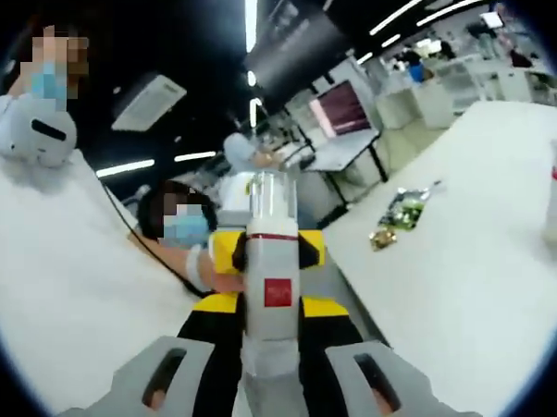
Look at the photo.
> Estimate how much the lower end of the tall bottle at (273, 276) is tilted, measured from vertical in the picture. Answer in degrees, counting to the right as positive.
-1
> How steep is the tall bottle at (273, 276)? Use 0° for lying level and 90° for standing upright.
38 degrees
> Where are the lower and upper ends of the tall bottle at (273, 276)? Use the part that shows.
(272, 377) and (274, 172)
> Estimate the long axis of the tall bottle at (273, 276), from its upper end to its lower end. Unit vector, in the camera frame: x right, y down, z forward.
[0.00, 0.94, -0.35]
